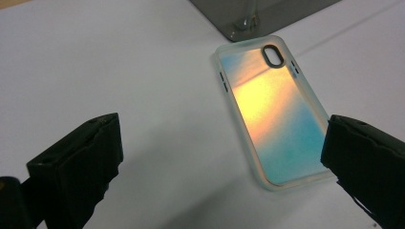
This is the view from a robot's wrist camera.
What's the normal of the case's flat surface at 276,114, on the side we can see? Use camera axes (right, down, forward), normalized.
x=-0.02, y=-0.47, z=-0.88

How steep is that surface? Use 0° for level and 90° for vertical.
0°

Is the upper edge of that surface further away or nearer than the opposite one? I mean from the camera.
further away

